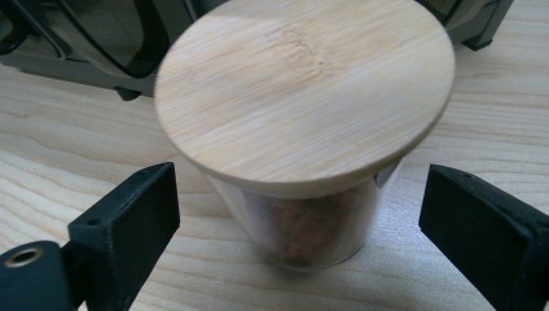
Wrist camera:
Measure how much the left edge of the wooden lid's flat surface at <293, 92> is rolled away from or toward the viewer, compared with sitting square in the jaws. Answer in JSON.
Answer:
{"direction": "away", "degrees": 9}
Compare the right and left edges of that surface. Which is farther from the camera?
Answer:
left
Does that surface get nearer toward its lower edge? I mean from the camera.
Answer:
yes
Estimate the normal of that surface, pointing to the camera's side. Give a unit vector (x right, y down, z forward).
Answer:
[-0.15, -0.52, -0.84]
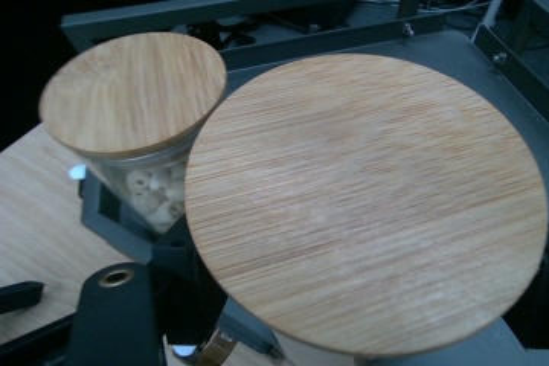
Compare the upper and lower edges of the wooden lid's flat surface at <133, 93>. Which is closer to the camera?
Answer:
lower
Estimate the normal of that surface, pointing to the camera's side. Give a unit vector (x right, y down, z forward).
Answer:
[-0.11, -0.54, -0.83]
